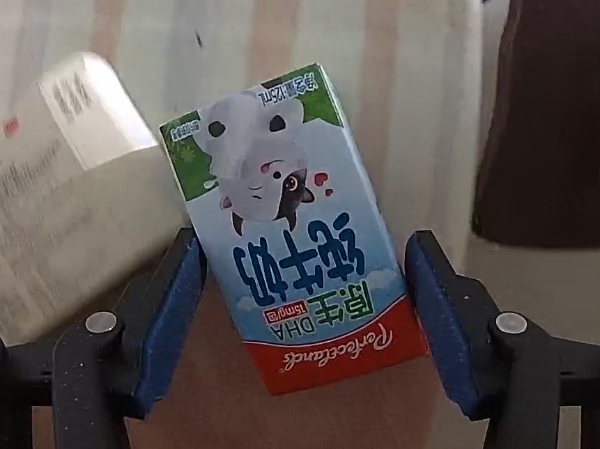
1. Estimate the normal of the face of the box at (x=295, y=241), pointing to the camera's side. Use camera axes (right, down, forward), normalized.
[-0.02, 0.15, -0.99]
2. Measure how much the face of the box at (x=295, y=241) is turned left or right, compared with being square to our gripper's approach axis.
1 degree left
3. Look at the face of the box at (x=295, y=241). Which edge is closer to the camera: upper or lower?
upper
